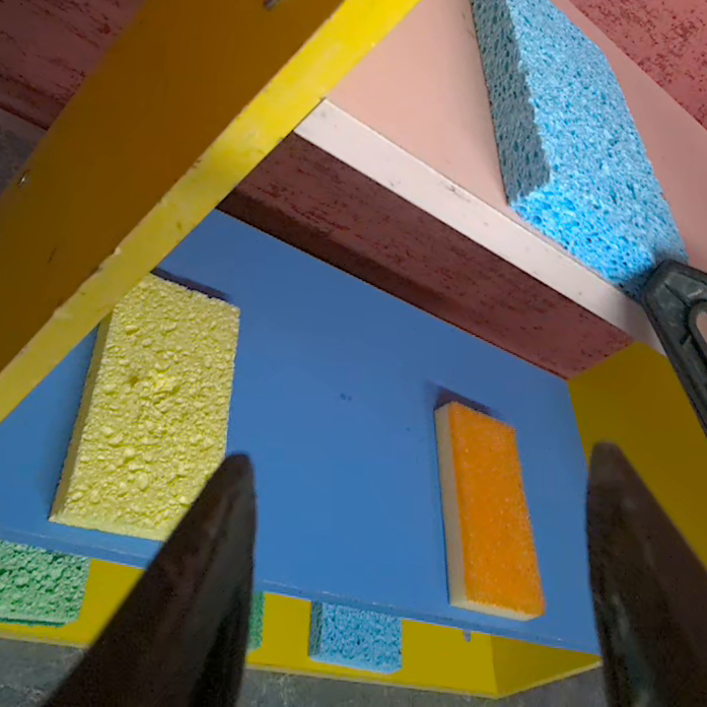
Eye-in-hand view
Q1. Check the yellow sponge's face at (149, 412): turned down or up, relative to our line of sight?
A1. Up

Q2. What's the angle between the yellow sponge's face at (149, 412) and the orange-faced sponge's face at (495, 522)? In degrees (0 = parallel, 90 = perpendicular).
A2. 1°

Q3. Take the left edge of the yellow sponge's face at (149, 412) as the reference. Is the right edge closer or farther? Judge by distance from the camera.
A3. Farther

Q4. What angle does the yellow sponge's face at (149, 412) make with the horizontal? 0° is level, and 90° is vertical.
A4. 2°

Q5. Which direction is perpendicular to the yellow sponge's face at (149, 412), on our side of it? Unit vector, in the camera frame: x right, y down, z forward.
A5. x=0.61, y=-0.38, z=-0.70

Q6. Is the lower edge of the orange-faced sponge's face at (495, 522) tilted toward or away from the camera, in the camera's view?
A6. Toward

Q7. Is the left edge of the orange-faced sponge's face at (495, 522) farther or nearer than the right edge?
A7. Nearer

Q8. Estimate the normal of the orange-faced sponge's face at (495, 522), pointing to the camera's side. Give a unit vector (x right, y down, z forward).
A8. x=0.60, y=-0.39, z=-0.70

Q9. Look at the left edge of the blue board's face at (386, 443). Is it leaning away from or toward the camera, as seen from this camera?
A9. Toward

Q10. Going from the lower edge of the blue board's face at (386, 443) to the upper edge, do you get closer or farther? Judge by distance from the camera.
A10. Farther

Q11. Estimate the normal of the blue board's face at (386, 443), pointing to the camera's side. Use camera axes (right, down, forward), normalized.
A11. x=0.63, y=-0.39, z=-0.67

